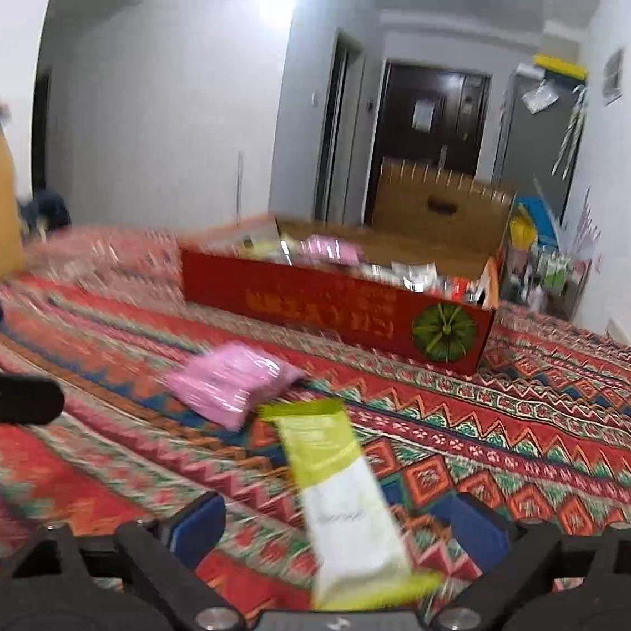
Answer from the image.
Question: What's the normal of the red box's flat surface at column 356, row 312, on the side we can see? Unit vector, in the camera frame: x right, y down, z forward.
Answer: [-0.37, 0.41, -0.84]

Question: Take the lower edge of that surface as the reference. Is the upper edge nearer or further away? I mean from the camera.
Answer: Nearer

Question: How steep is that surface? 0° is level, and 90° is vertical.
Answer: 86 degrees

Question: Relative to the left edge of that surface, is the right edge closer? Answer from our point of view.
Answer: Yes

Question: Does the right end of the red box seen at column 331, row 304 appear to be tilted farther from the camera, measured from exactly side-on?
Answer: No

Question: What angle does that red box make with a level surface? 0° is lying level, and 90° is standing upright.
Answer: 2 degrees

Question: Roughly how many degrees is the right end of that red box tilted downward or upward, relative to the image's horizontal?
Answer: 14 degrees down

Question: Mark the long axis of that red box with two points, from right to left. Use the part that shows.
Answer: column 485, row 348 and column 176, row 269

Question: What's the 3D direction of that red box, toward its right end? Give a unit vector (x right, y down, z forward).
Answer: [0.93, 0.25, -0.29]

